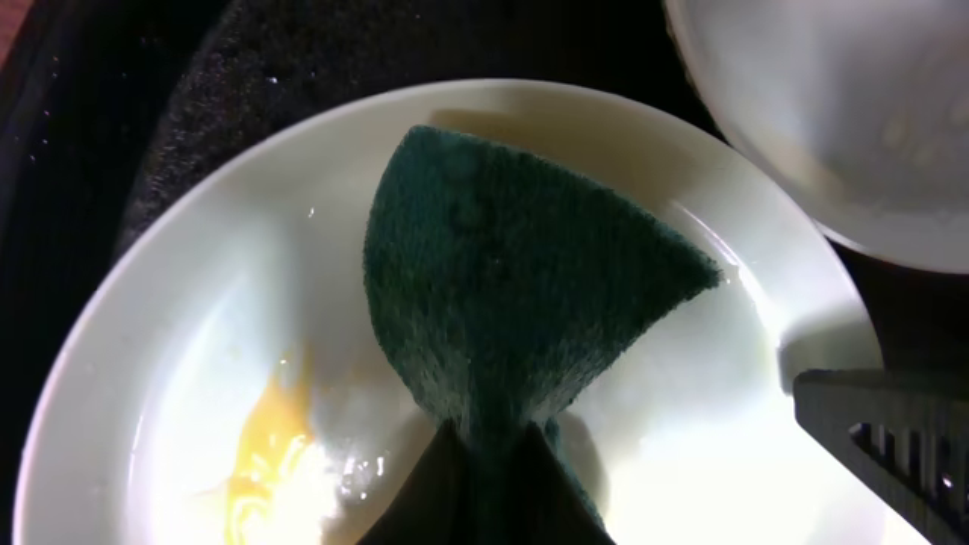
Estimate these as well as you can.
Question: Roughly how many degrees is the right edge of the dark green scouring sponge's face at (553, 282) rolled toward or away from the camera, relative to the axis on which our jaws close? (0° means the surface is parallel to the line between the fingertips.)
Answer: Away from the camera by 3 deg

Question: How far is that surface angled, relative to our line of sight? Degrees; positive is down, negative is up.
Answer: -3

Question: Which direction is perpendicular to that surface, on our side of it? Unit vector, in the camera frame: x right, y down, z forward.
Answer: (0.05, -0.06, -1.00)

